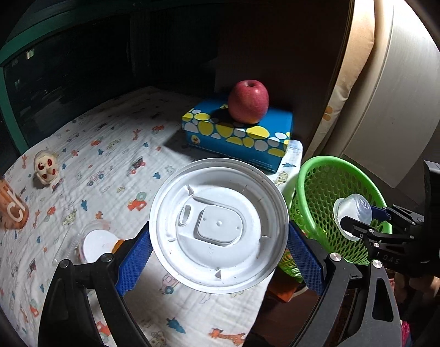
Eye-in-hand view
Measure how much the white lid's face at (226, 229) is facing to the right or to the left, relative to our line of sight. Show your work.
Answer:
Normal (right, down, forward): (0.06, -0.51, -0.86)
Result: 6° right.
